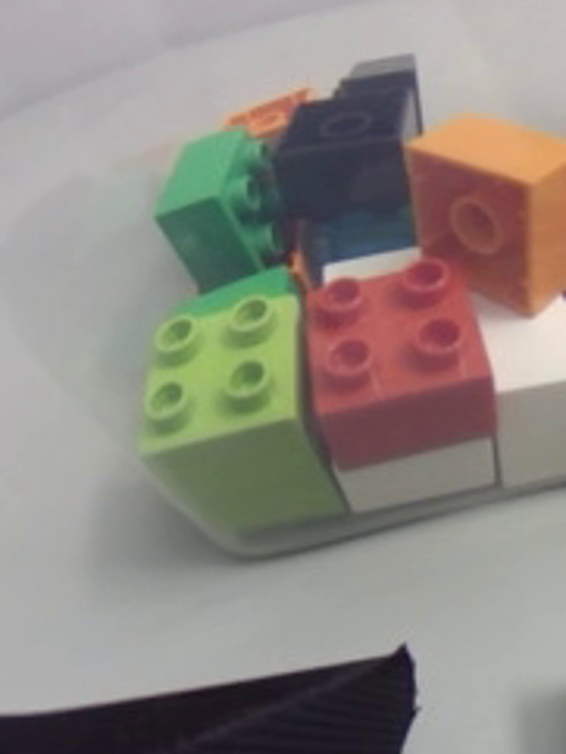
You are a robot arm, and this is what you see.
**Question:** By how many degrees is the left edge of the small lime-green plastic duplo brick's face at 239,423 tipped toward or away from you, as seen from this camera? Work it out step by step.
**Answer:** Normal (right, down, forward): (-0.03, 0.74, -0.67)
Result: Away by 5°.

